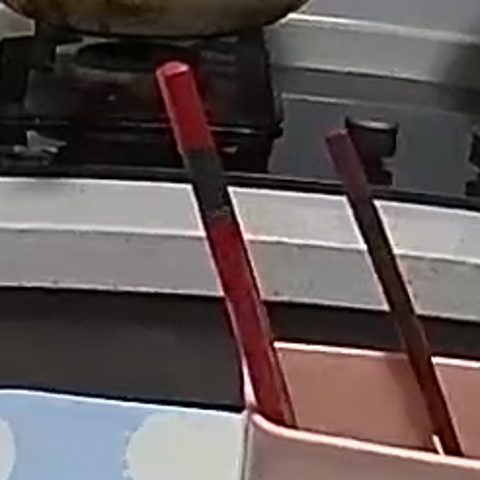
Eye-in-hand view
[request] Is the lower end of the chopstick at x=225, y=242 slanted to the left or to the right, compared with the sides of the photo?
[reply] right
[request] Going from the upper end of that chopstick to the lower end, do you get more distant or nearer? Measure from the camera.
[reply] more distant
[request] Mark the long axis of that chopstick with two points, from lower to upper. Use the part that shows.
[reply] x=279, y=427 and x=169, y=59
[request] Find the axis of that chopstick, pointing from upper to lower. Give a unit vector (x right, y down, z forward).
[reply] x=0.24, y=0.89, z=0.39
